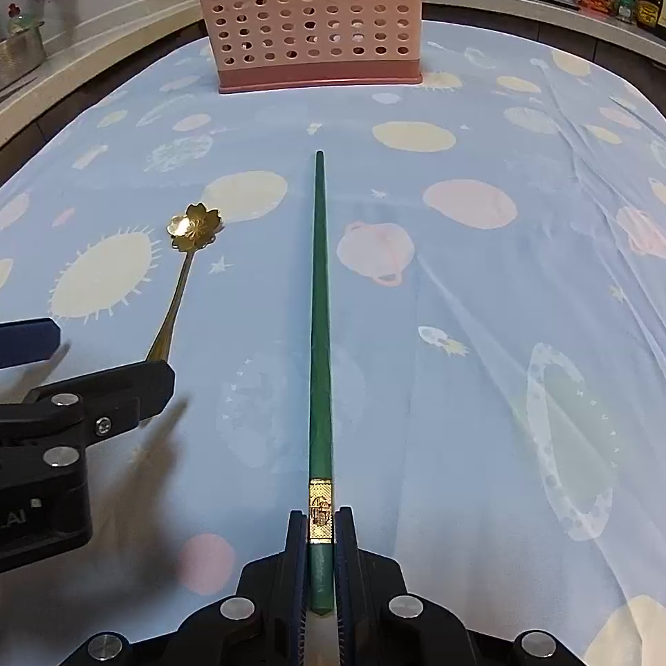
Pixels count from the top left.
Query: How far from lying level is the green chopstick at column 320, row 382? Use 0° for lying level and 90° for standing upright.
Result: 1°.
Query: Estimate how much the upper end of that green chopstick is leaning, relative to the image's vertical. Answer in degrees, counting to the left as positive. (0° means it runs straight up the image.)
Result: 0
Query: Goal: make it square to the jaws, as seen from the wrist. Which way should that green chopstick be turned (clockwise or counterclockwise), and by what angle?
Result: Turn it CW by 1°.
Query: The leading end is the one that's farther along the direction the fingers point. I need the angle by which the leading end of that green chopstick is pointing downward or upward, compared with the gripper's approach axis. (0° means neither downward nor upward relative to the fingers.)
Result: Up by 47°.
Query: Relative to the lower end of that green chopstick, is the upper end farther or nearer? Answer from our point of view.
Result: Farther.
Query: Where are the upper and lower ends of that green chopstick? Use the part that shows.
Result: column 320, row 151 and column 321, row 614
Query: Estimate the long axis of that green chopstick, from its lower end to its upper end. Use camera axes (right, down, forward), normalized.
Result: [-0.02, -0.77, 0.63]
